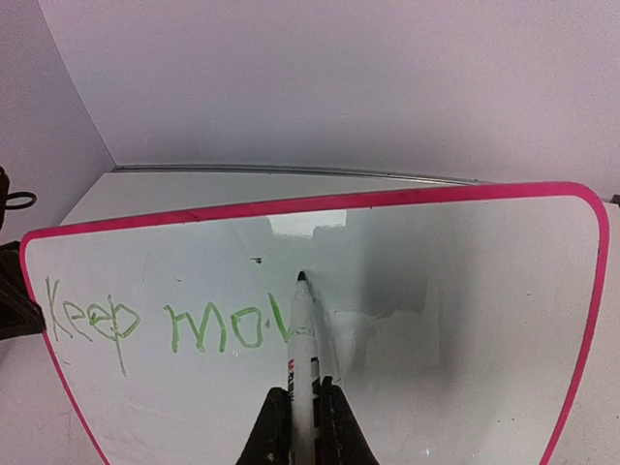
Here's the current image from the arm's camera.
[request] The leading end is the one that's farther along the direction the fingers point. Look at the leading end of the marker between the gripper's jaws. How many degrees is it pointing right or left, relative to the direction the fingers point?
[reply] 1 degree left
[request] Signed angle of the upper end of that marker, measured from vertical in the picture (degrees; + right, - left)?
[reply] -1
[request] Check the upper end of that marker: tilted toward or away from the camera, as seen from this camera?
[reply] Away
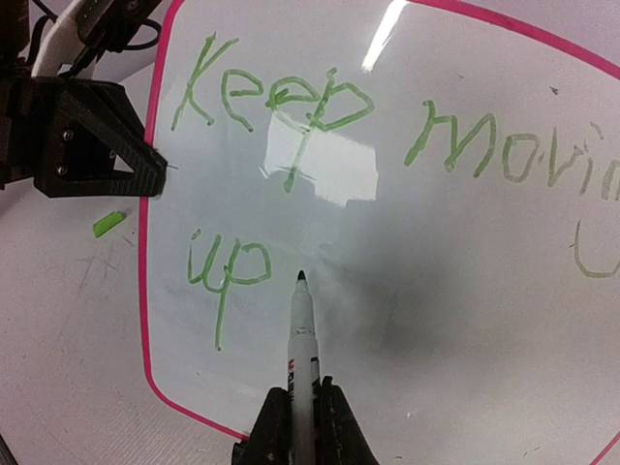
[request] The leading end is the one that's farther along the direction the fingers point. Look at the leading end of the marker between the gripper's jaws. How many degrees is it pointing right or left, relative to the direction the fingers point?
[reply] 0 degrees
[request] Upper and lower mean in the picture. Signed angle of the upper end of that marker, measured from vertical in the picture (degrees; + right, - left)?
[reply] 0
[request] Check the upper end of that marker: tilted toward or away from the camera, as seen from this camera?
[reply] Away
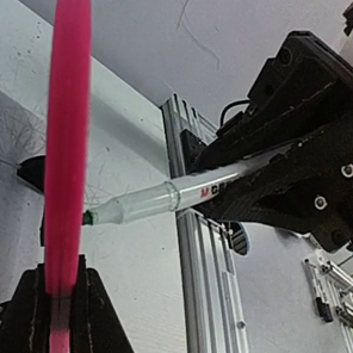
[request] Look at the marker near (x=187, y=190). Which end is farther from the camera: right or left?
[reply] Right
